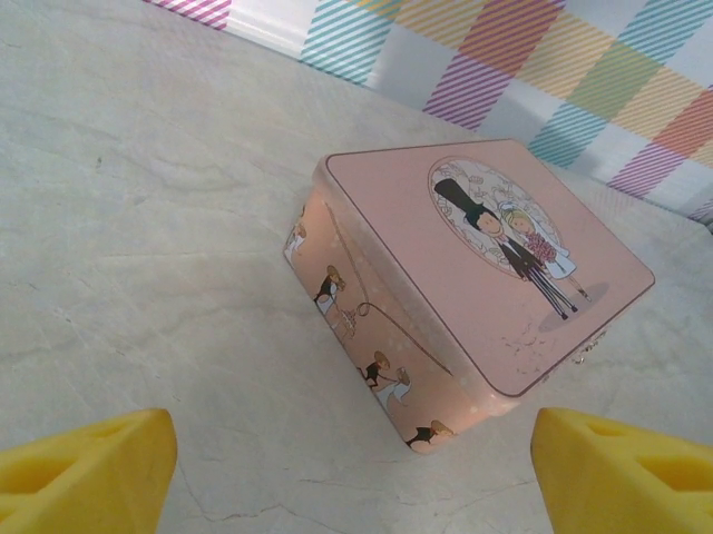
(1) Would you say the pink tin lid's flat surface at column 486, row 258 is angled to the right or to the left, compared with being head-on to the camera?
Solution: Right
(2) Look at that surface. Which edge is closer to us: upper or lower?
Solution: Lower
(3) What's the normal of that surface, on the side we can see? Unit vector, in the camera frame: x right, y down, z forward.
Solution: [0.41, -0.59, -0.70]
